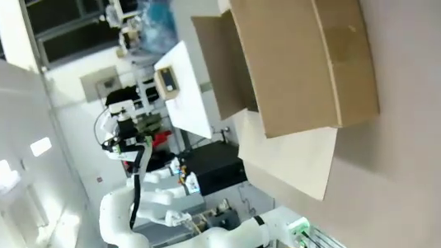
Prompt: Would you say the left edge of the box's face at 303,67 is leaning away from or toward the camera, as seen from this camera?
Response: toward

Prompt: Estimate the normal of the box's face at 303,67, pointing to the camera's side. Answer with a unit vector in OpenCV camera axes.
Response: (0.26, 0.16, -0.95)

